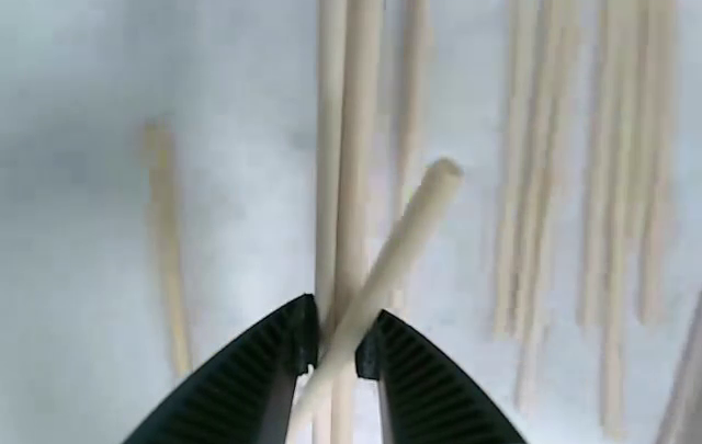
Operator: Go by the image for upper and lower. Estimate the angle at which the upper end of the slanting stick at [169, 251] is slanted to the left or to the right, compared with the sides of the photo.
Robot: Left by 6°
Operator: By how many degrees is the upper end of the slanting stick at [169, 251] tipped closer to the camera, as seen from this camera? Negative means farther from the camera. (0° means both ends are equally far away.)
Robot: 15
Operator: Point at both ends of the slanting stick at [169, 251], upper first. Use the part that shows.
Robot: [155, 123] and [182, 376]
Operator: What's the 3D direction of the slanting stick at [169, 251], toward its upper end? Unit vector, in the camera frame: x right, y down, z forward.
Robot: (0.00, -0.98, -0.21)
